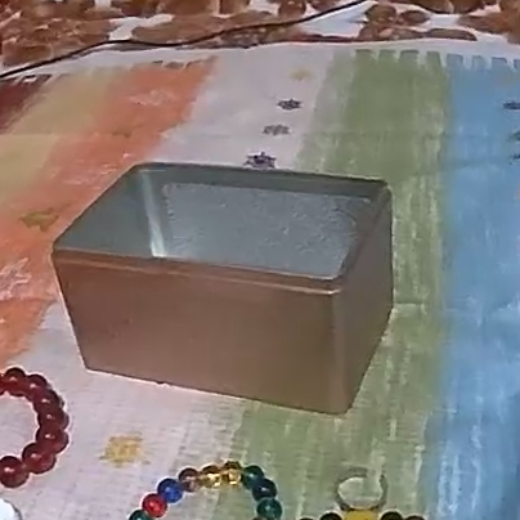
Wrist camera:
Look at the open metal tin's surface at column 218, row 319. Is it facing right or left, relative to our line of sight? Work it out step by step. Normal (right, down, forward): [-0.36, 0.50, -0.78]
Result: left
